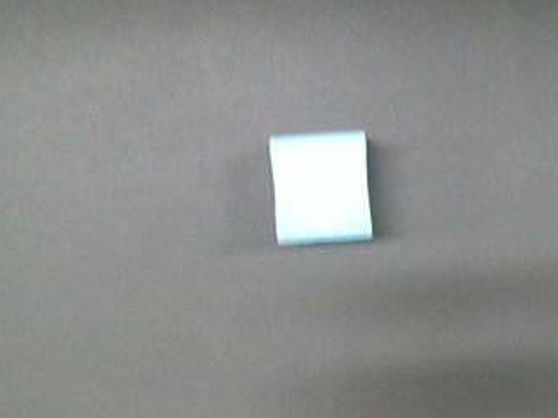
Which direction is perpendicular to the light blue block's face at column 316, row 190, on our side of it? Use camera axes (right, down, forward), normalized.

(-0.10, 0.08, -0.99)

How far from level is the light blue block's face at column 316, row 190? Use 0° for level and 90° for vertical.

1°

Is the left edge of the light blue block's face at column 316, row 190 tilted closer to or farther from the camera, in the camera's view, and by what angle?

farther by 2°

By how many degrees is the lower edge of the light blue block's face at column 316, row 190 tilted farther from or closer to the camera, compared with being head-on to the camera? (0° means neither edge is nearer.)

farther by 3°

